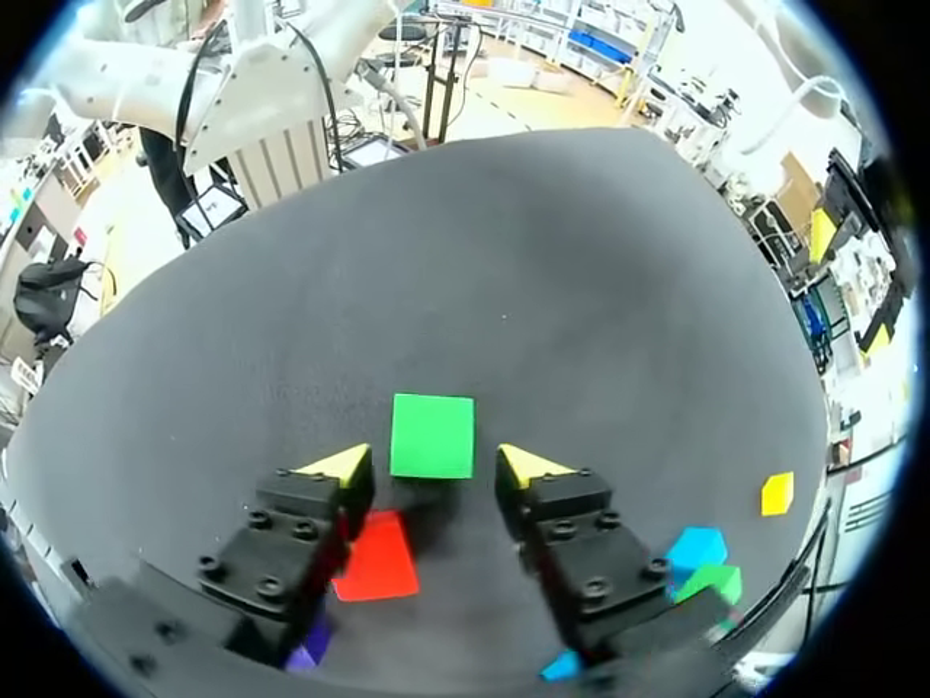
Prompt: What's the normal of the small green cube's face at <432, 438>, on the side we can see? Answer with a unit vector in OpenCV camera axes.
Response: (0.19, -0.36, -0.91)

